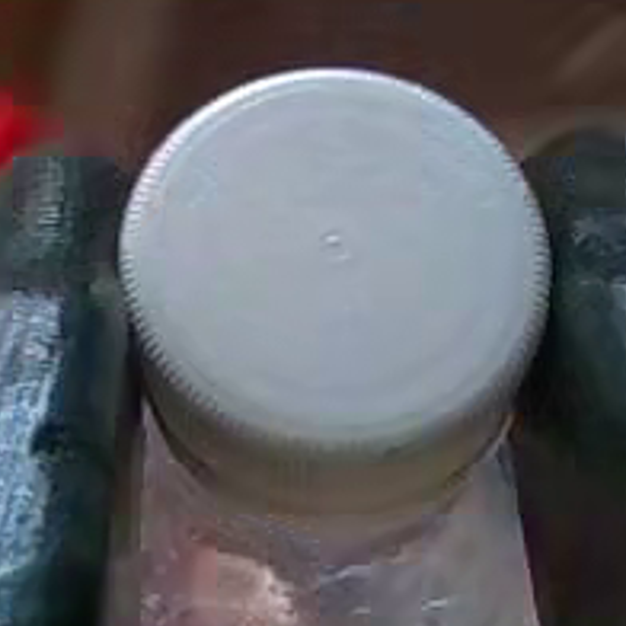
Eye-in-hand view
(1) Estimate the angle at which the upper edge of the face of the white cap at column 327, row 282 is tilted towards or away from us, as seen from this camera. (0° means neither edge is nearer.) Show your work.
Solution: Normal (right, down, forward): [0.02, -0.39, -0.92]
Result: 24 degrees away.
